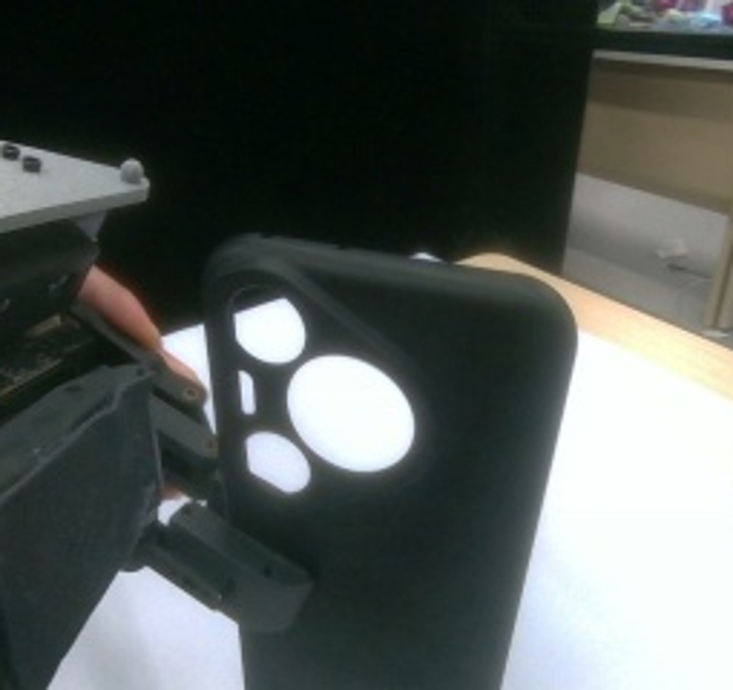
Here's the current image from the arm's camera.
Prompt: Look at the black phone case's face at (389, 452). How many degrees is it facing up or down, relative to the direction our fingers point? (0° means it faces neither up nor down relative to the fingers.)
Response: 9° down

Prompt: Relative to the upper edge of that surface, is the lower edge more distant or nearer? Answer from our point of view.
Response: More distant

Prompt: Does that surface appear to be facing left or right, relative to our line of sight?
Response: Left

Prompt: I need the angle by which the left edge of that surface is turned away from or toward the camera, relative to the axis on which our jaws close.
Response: 17° away from the camera

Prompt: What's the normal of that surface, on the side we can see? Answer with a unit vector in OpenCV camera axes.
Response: (-0.33, 0.43, -0.84)

